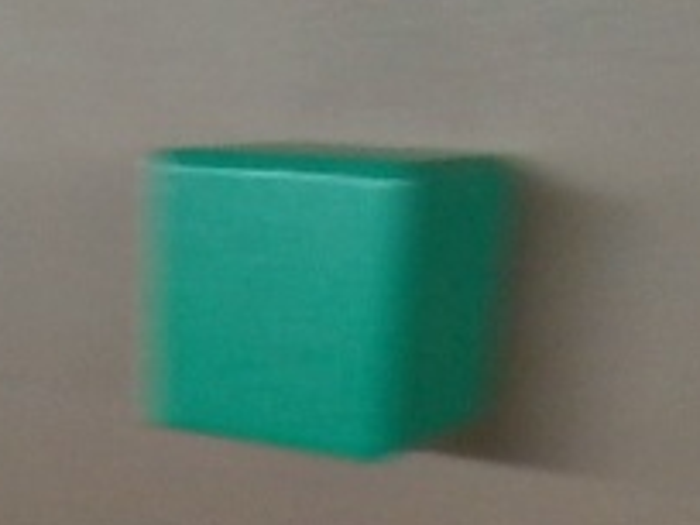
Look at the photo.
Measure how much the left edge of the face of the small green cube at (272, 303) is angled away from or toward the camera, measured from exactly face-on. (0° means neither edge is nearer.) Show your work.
Normal (right, down, forward): x=-0.38, y=0.07, z=-0.92
Result: 26° away
